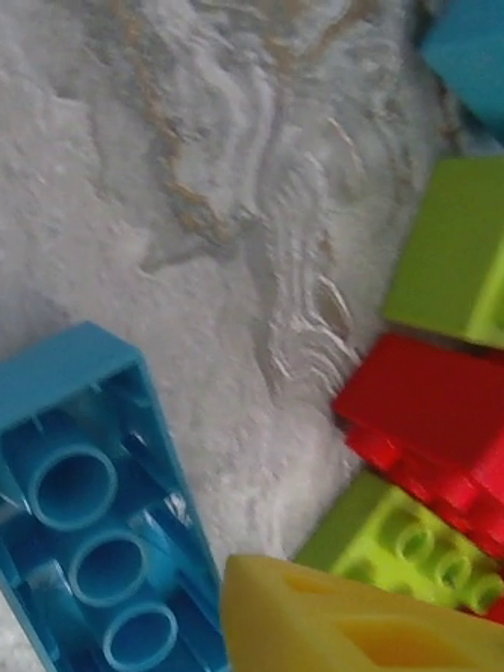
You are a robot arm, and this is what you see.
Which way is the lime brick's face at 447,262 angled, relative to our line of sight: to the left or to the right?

Left

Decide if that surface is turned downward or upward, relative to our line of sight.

Up

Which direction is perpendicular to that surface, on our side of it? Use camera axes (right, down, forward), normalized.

x=-0.76, y=-0.19, z=-0.62

